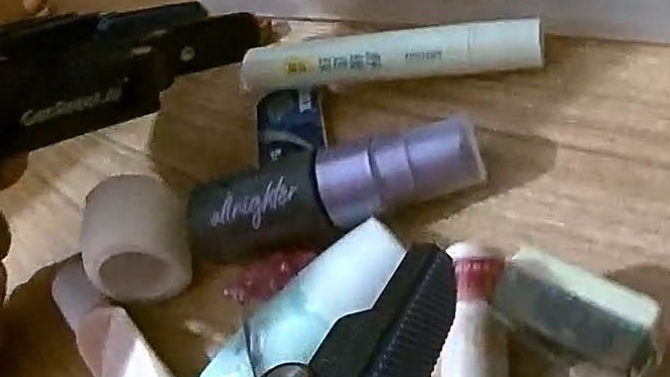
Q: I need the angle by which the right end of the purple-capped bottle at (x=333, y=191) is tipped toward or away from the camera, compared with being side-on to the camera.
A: Toward the camera by 15 degrees.
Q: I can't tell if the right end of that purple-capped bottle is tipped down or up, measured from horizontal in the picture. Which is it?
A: Up.
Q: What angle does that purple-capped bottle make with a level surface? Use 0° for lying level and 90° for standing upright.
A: 8 degrees.
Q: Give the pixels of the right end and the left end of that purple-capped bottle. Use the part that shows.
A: (x=478, y=146) and (x=189, y=234)
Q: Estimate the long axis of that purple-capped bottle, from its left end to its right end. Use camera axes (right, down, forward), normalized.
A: [0.93, -0.28, -0.23]
